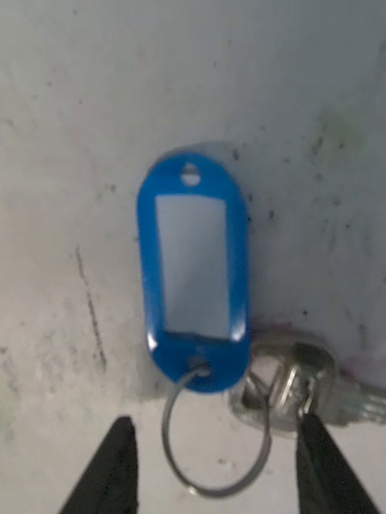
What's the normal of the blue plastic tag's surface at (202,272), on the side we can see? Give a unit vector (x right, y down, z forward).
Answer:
x=-0.17, y=0.43, z=-0.89
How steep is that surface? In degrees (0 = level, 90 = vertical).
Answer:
3 degrees.
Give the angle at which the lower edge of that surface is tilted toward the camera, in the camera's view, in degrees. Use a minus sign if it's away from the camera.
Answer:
-28
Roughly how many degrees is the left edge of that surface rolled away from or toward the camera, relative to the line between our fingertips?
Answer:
8 degrees away from the camera.
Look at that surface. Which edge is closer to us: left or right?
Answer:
The right edge.
